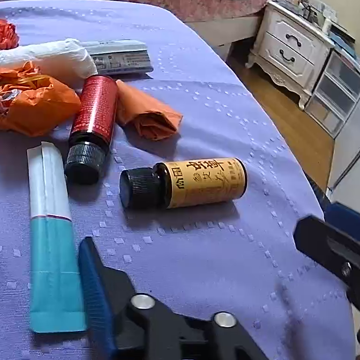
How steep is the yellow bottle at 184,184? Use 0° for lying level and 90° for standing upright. 7 degrees
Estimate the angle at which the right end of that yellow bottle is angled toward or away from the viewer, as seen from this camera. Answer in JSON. {"direction": "away", "degrees": 24}
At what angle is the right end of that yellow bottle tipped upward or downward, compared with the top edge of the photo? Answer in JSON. {"direction": "up", "degrees": 7}
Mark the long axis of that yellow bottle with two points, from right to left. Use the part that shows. 247,177 and 119,191
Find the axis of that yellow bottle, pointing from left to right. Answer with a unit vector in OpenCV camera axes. [0.92, -0.10, 0.38]
